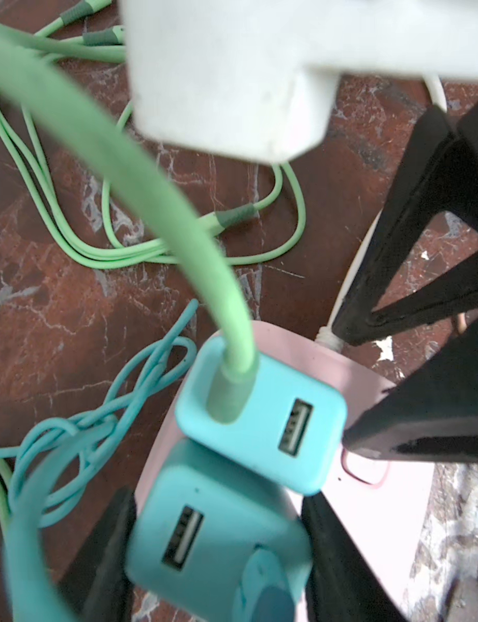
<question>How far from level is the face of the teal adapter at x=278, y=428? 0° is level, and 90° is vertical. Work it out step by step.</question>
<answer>Normal (right, down, forward): (0.06, -0.29, -0.96)
Up: (0.06, -0.24, -0.97)
Result: 3 degrees</answer>
